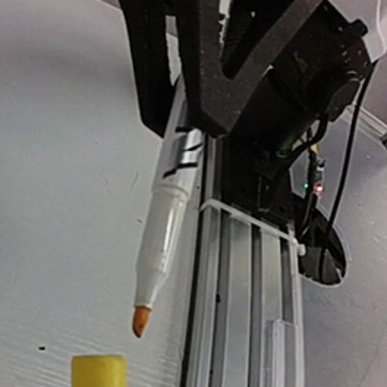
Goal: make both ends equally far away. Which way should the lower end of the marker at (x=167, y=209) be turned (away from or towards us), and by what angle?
Turn it 21 deg away from us

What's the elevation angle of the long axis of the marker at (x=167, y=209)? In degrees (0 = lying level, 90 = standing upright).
24 deg

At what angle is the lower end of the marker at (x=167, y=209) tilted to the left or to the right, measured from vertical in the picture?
12 deg to the left

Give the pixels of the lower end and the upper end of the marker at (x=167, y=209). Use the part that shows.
(x=138, y=336) and (x=194, y=81)

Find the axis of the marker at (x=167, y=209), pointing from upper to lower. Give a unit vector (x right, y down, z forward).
x=-0.18, y=0.91, z=-0.37

